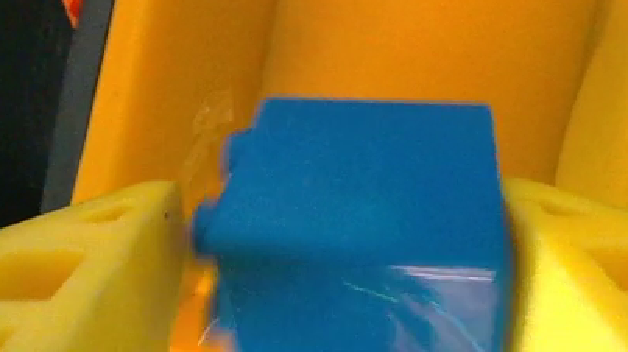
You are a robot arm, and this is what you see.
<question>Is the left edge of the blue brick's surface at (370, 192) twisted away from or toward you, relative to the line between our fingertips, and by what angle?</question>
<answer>Away from me by 3 deg</answer>
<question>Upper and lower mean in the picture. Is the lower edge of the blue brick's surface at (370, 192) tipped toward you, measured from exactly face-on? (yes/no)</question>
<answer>Yes</answer>
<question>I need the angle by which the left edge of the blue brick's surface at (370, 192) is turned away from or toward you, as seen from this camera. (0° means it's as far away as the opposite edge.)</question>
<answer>Away from me by 1 deg</answer>
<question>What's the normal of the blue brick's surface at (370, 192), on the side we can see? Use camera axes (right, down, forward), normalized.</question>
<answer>x=-0.07, y=-0.68, z=-0.73</answer>
